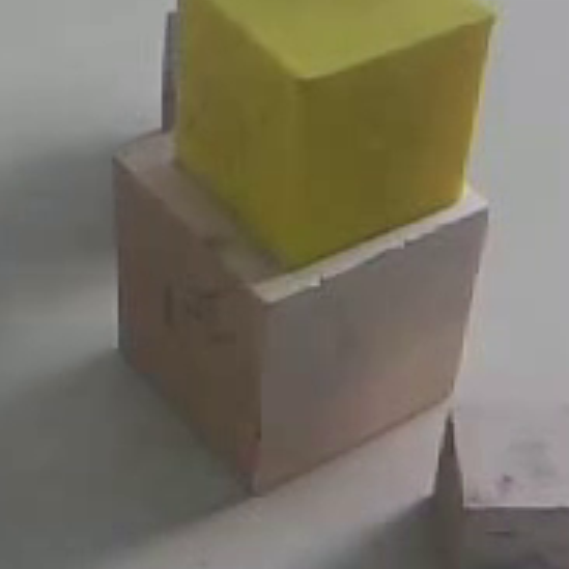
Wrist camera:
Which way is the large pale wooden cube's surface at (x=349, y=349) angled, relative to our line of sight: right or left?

Right

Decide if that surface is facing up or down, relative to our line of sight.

Down

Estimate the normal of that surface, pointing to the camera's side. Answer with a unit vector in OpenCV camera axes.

[0.59, 0.56, -0.59]

